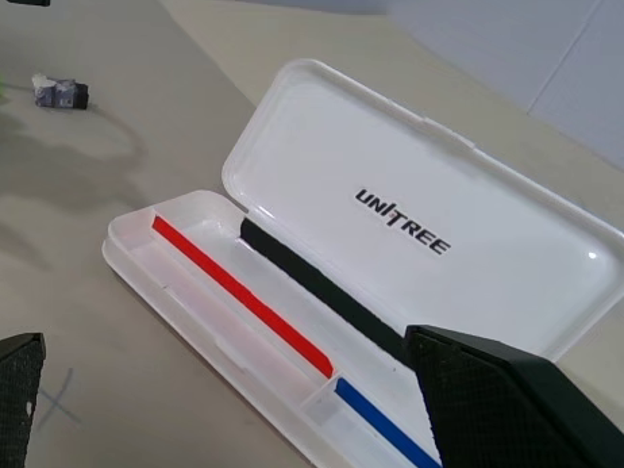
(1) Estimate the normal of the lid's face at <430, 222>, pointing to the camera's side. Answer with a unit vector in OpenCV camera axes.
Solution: (-0.33, -0.04, -0.94)
